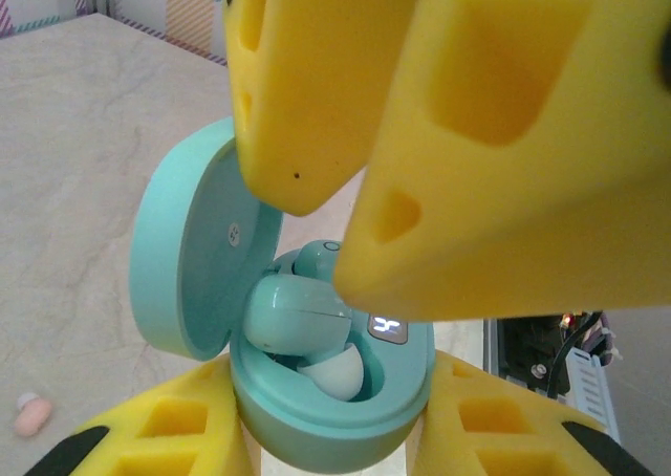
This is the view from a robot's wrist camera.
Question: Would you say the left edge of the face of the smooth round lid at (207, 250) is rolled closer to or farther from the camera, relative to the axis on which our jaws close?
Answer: Closer.

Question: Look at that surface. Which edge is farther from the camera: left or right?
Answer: Right.

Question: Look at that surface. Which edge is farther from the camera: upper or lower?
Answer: Lower.

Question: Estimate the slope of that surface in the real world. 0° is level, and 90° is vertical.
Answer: 73 degrees.

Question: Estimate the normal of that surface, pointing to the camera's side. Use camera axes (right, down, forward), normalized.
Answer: (0.99, 0.11, -0.11)

